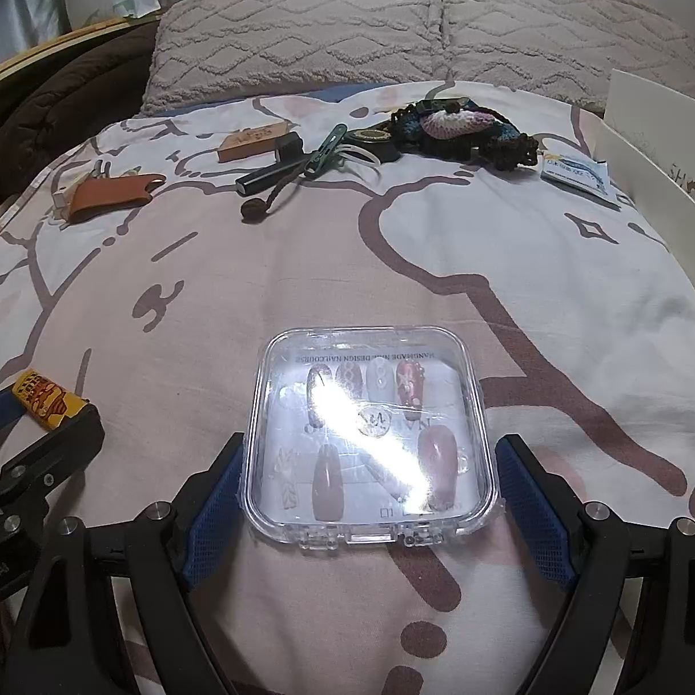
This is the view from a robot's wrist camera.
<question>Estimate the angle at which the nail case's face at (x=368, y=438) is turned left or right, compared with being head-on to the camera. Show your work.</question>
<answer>Normal (right, down, forward): x=-0.07, y=-0.58, z=-0.81
Result: 2° left.</answer>
